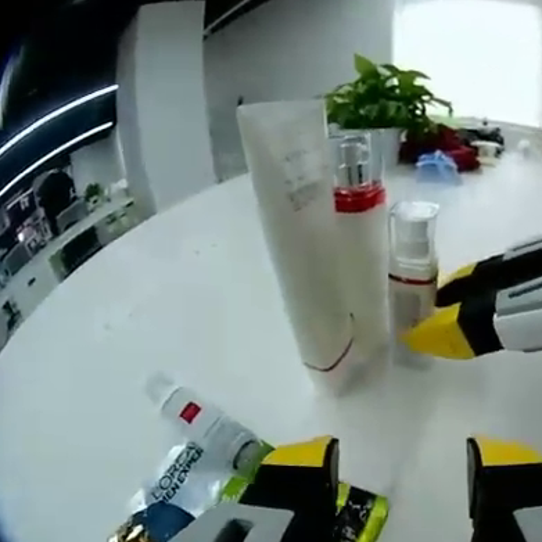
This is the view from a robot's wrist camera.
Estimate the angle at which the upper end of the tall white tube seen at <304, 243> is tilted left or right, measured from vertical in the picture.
left by 10°

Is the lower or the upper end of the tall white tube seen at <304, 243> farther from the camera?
the lower end

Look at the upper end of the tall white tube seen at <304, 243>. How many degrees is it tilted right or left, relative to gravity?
0°

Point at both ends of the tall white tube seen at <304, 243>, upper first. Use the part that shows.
<286, 96> and <336, 390>

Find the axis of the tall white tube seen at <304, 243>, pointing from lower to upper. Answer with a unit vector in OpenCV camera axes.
[-0.24, -0.87, -0.43]

